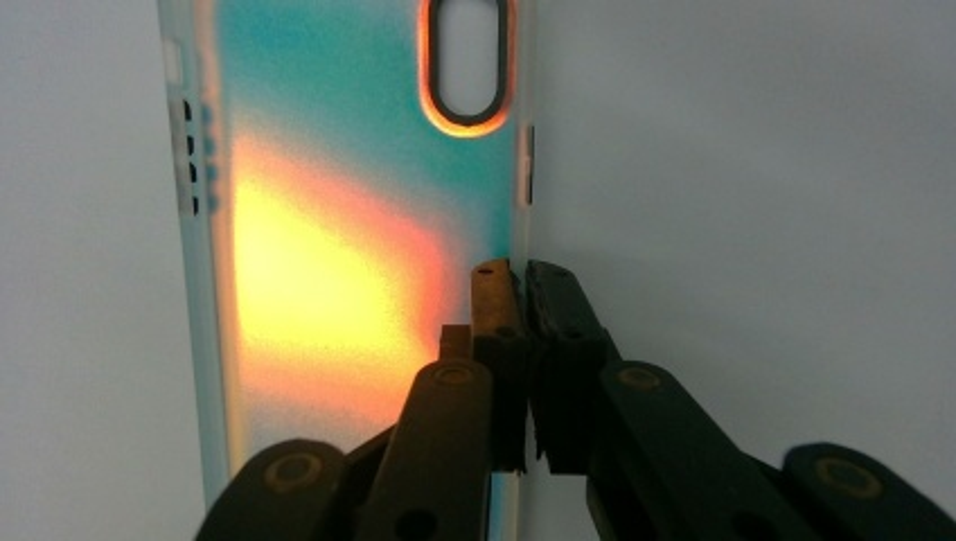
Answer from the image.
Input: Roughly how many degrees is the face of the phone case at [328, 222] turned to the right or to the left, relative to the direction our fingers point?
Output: left by 4 degrees
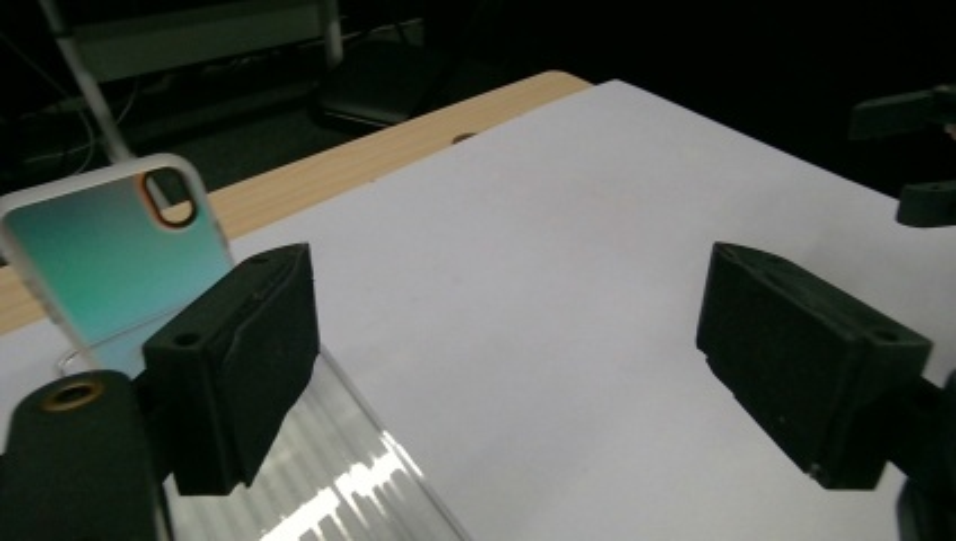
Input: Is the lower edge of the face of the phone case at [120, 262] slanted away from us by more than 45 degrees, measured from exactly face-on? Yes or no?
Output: no
